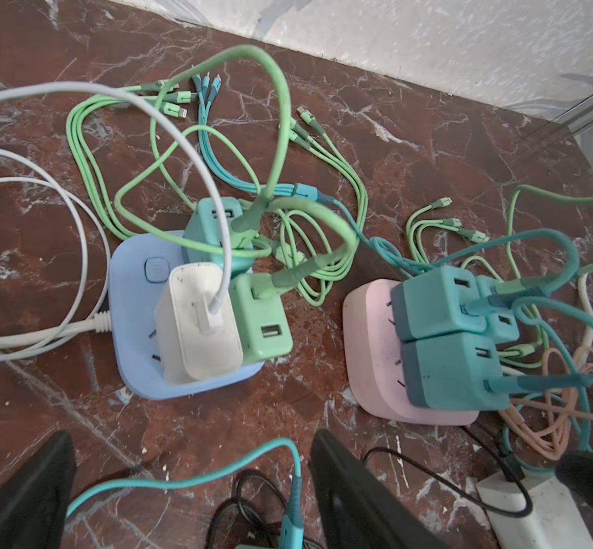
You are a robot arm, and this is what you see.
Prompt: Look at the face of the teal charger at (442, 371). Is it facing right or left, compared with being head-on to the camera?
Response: left

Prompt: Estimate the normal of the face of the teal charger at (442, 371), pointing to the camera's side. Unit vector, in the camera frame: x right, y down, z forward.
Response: [-0.84, -0.19, -0.50]

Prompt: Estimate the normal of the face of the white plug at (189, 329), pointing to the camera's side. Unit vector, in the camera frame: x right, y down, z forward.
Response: [0.52, -0.33, -0.79]

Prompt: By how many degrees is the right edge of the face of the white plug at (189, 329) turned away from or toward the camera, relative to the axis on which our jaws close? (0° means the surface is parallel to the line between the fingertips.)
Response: away from the camera by 13 deg

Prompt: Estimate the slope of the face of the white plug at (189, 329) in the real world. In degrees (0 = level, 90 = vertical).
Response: 3 deg

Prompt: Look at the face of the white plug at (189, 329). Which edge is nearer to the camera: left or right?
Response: the left edge

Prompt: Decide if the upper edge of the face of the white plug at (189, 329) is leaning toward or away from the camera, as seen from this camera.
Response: away from the camera

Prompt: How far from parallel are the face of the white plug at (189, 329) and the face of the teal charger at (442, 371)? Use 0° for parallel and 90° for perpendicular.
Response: 88 deg

